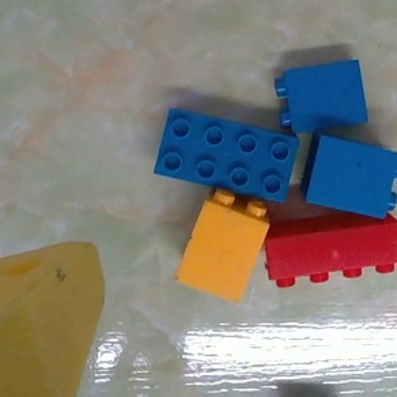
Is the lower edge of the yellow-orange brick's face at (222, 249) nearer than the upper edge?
nope
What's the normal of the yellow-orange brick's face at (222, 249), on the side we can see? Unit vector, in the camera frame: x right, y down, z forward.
(-0.12, 0.19, -0.98)
